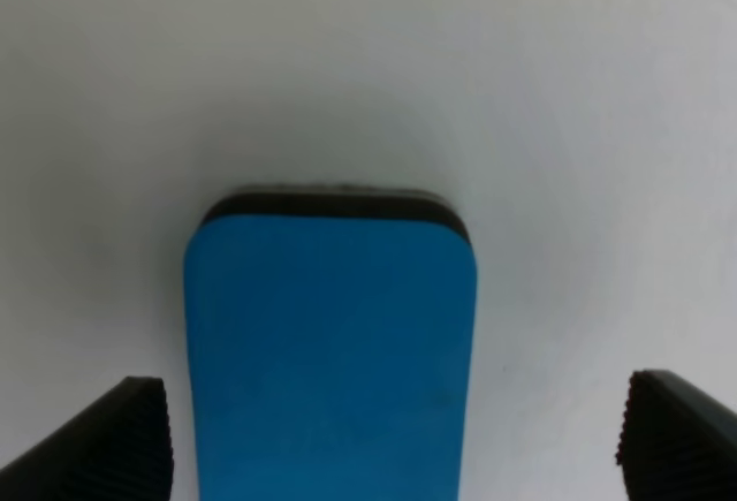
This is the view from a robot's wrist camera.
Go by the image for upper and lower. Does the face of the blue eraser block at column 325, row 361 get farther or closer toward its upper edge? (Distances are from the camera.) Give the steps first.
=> Normal (right, down, forward): x=0.00, y=0.41, z=-0.91
Result: Closer.
